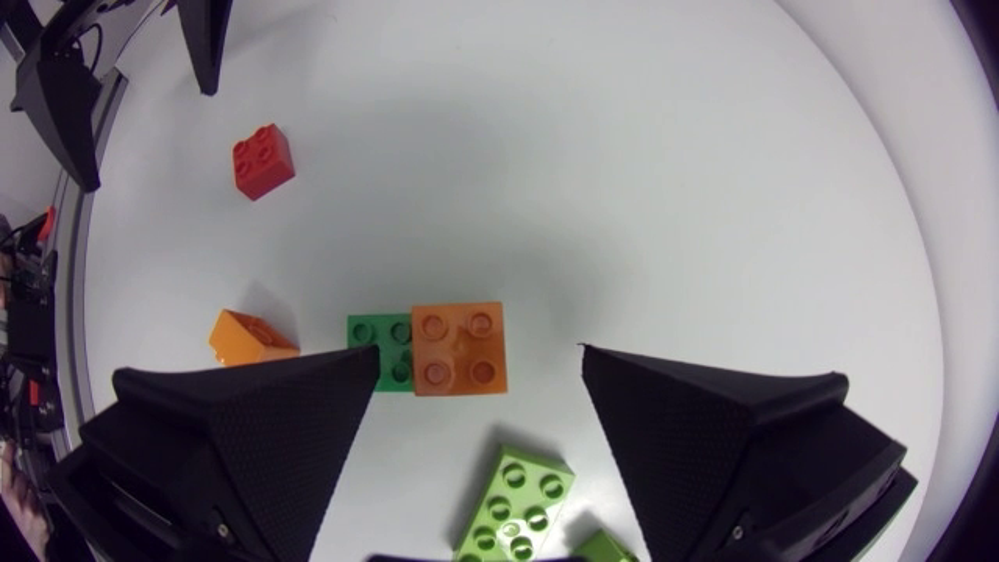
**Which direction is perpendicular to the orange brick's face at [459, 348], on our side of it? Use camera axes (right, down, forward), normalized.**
x=0.00, y=-0.24, z=-0.97

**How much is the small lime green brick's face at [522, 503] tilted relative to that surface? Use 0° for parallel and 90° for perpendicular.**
1 deg.

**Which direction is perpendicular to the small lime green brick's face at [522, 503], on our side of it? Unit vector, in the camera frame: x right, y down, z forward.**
x=0.00, y=-0.25, z=-0.97

